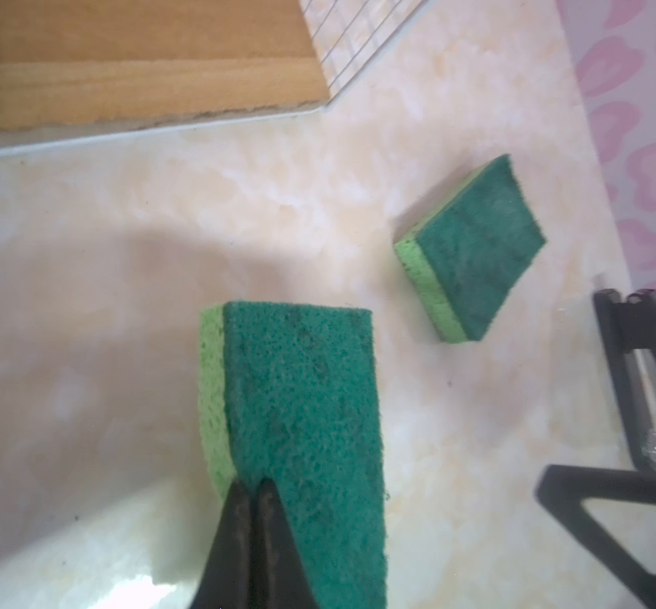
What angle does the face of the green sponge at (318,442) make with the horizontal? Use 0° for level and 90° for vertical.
8 degrees
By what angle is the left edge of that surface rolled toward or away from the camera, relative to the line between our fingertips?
Toward by 33 degrees
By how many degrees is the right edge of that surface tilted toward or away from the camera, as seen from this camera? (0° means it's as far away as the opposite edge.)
Away by 45 degrees
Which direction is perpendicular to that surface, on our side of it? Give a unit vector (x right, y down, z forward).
[0.73, -0.10, -0.68]
